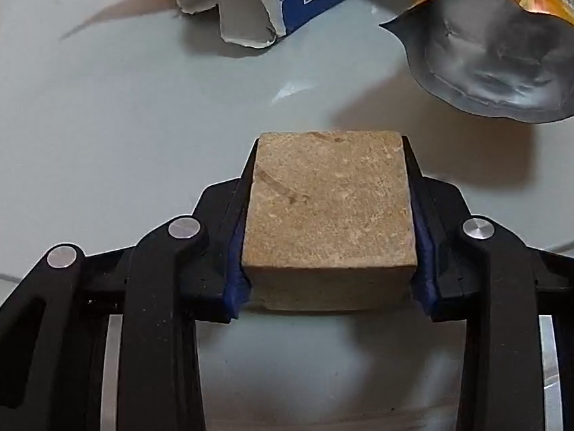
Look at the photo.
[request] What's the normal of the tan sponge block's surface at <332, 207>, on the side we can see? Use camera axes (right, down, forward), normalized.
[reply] [-0.09, -0.47, -0.88]
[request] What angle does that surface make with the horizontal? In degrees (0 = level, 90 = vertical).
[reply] 4 degrees.
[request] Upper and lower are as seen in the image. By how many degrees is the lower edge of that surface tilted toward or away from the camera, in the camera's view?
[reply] Toward the camera by 29 degrees.
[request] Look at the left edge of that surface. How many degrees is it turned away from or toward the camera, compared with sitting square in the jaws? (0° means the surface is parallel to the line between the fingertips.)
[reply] Away from the camera by 1 degree.
